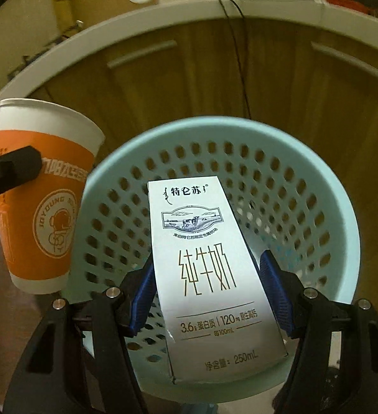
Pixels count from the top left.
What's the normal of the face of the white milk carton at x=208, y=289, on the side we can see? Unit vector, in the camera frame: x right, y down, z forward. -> x=-0.03, y=-0.64, z=-0.77
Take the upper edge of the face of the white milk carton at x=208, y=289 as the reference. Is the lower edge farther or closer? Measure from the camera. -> Closer
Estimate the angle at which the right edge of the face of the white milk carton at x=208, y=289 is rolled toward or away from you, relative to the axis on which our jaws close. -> 3 deg away from me
